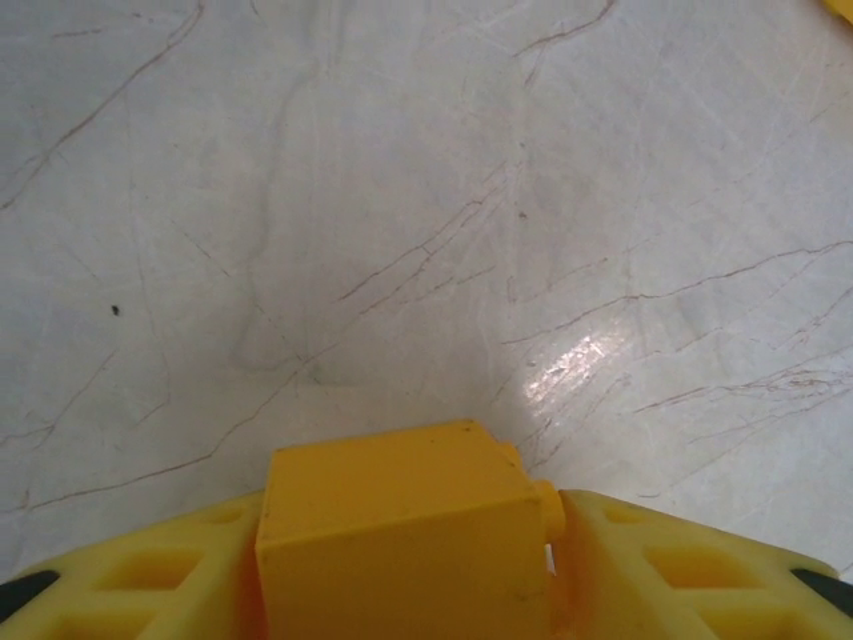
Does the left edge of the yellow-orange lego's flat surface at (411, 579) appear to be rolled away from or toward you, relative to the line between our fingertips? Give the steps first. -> Normal (right, down, forward): x=0.15, y=0.09, z=-0.98
Line between the fingertips: x=1.00, y=-0.01, z=0.01
Result: Toward me.
